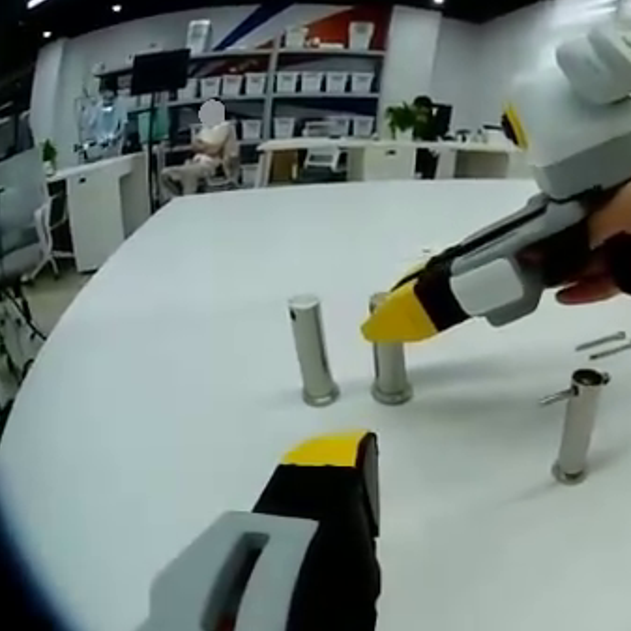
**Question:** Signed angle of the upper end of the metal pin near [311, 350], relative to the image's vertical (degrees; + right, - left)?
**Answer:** -10

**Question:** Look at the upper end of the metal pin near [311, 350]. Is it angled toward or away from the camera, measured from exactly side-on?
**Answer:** Toward.

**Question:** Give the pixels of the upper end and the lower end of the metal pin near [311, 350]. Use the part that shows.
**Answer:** [303, 295] and [323, 405]

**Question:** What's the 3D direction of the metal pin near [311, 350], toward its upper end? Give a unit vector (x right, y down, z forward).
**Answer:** [-0.11, -0.89, -0.43]

